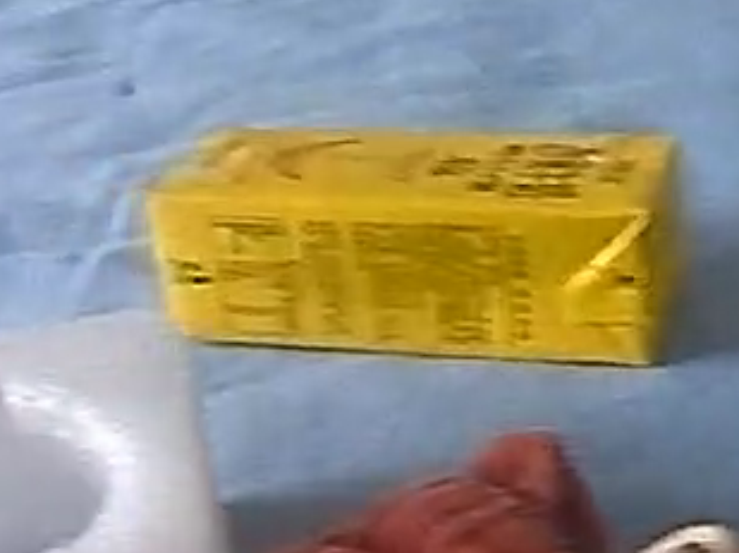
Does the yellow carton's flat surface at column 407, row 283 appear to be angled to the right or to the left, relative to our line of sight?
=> left
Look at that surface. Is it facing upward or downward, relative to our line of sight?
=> down
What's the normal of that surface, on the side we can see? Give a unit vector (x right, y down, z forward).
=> (-0.31, 0.41, -0.85)
